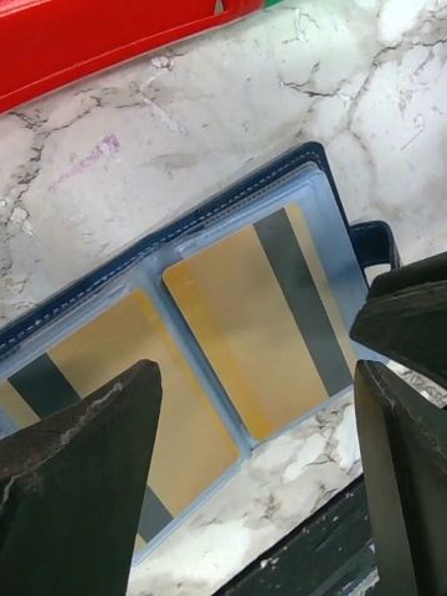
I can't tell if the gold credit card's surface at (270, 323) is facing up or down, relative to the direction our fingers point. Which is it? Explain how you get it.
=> Normal (right, down, forward): [0.31, 0.34, -0.89]
Fingers: [0.07, -0.76, 0.65]
Result: Up.
